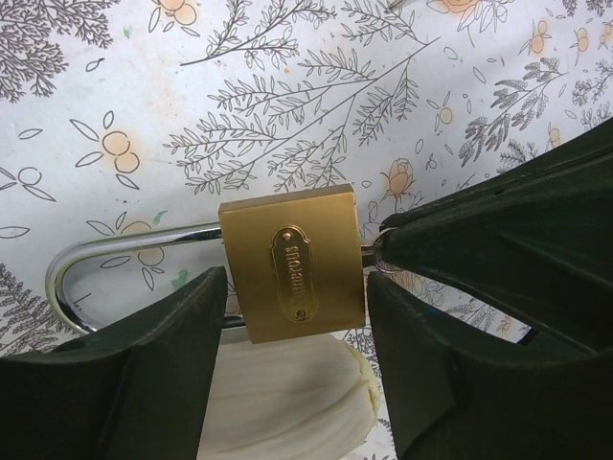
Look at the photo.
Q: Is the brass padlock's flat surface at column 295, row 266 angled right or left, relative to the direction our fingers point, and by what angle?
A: 6 degrees right
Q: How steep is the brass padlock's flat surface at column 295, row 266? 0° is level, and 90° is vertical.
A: 24 degrees
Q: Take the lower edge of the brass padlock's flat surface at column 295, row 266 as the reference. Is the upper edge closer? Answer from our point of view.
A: yes
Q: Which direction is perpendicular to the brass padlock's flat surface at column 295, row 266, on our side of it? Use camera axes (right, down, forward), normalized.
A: (0.10, 0.37, -0.93)
